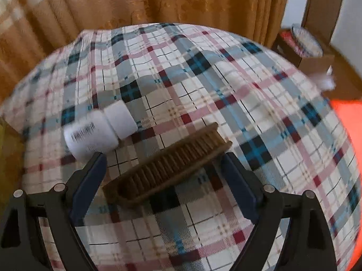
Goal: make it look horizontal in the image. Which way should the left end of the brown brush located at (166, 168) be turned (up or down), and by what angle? Turn it up by 31 degrees
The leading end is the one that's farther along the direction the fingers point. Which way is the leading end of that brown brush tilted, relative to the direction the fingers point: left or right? Right
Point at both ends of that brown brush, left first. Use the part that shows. (107, 200) and (223, 130)
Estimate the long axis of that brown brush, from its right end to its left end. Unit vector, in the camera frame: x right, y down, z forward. (-0.83, 0.52, -0.23)
